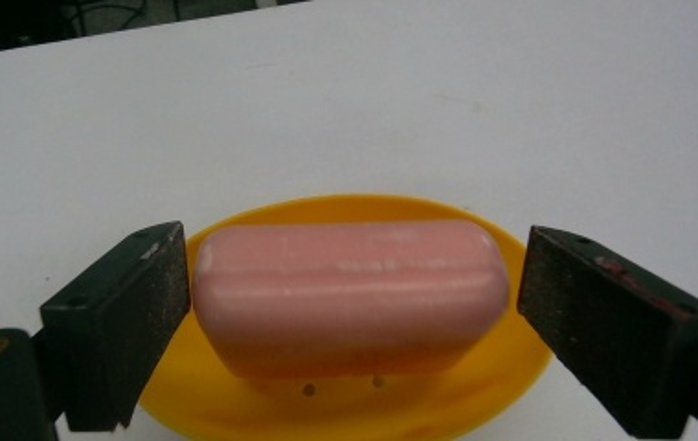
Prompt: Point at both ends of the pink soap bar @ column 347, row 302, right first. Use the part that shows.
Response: column 509, row 291 and column 193, row 311

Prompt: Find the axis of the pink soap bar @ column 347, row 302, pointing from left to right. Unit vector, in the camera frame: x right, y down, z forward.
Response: (0.99, -0.05, 0.13)

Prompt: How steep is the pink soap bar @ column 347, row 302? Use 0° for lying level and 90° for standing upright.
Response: 0°

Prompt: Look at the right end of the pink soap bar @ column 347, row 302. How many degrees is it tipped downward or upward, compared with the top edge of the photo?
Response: up by 4°

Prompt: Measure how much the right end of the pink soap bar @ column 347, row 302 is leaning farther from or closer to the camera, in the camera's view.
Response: farther by 7°

